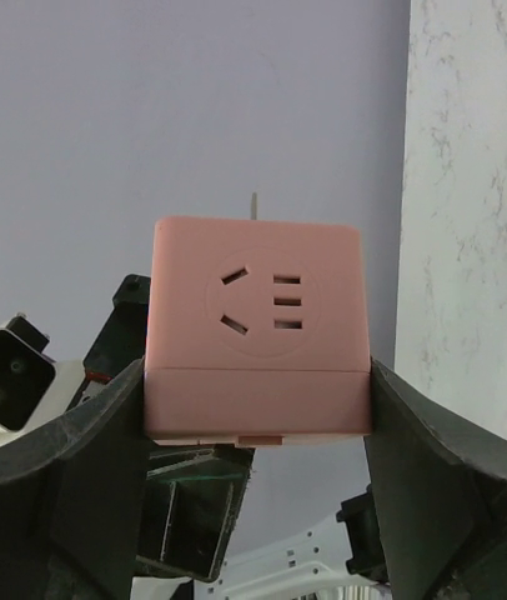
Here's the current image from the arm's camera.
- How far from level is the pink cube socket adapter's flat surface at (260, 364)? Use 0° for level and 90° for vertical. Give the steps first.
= Normal (right, down, forward): x=0.11, y=-0.36, z=-0.93
Up: x=-0.99, y=0.00, z=-0.13
Result: 89°
